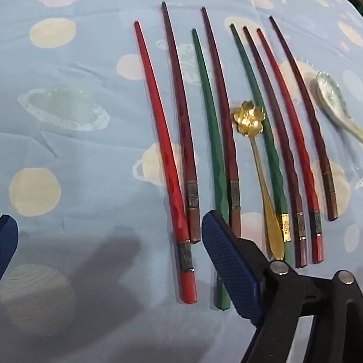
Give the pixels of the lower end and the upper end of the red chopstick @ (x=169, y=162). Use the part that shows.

(x=190, y=303) and (x=135, y=21)

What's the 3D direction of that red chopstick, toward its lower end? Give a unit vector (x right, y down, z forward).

x=0.19, y=0.94, z=-0.27

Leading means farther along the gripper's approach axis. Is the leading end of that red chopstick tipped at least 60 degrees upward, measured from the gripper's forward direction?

no

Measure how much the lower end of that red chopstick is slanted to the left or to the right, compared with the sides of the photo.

11 degrees to the right

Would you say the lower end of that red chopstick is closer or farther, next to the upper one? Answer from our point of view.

closer

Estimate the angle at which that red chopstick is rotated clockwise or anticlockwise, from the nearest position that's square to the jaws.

7 degrees anticlockwise

